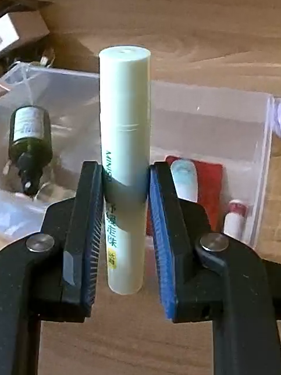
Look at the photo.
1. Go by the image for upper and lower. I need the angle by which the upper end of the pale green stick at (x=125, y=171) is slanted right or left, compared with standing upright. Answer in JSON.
{"direction": "right", "degrees": 8}
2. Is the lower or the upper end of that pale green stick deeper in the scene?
the lower end
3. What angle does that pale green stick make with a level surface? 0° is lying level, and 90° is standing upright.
73 deg
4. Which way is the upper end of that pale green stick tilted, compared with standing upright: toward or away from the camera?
away
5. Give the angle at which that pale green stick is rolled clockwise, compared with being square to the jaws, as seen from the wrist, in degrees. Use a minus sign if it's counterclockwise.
-1
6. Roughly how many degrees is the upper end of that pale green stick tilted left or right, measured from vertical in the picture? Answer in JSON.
{"direction": "none", "degrees": 0}
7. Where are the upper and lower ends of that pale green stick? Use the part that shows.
(x=124, y=46) and (x=125, y=295)
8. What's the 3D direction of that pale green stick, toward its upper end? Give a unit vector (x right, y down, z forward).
(0.02, -0.85, -0.52)
